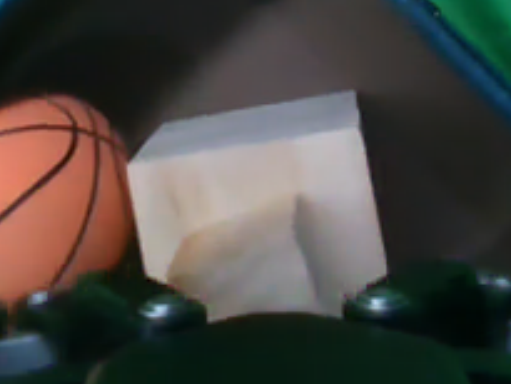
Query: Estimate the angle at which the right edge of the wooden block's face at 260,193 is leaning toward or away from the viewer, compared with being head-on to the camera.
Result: 3 deg toward the viewer.
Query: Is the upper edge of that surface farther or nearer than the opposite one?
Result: Nearer.
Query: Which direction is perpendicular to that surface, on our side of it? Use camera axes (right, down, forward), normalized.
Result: [-0.06, 0.20, -0.98]
